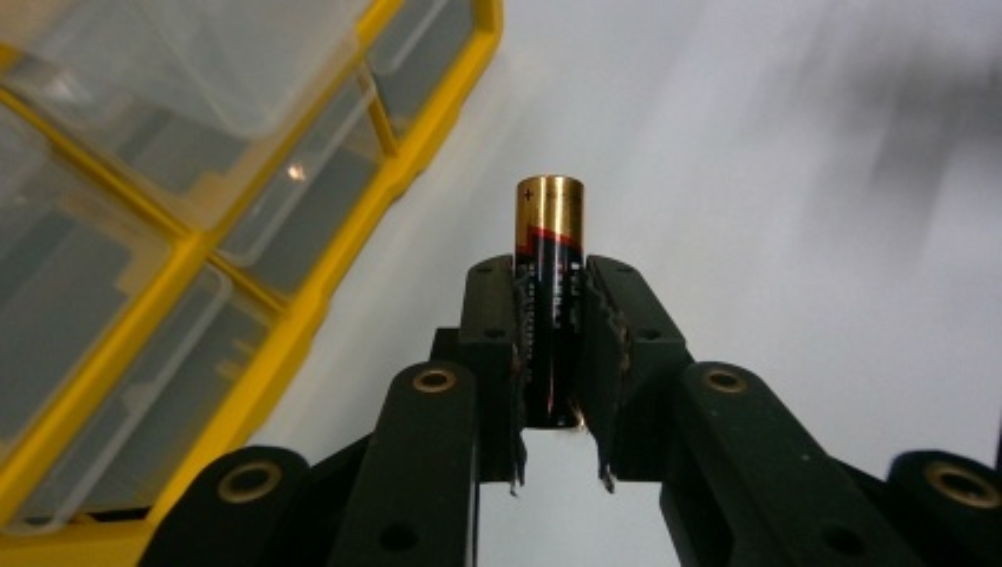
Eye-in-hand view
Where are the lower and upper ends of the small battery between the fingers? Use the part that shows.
x=548, y=426 and x=550, y=175
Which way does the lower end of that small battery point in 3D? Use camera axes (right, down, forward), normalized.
x=-0.02, y=1.00, z=-0.09
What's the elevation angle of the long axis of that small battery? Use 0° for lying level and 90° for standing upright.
17 degrees
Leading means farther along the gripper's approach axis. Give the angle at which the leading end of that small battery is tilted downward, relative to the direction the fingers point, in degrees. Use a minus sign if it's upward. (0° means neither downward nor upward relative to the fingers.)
-68
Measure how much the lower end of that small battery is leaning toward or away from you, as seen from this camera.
toward me by 3 degrees
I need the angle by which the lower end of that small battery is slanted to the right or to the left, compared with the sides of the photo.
0 degrees
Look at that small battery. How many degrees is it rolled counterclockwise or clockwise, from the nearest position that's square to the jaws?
clockwise by 1 degree
